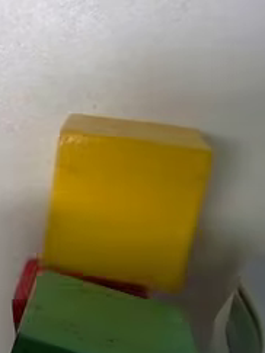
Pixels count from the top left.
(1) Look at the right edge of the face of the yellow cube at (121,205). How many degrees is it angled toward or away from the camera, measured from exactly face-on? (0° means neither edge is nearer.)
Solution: Away from the camera by 1 deg.
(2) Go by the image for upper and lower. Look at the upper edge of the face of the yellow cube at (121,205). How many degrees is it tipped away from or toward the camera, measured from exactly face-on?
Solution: Toward the camera by 12 deg.
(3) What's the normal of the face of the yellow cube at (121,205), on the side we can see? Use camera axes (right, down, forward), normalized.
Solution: x=0.03, y=0.16, z=-0.99
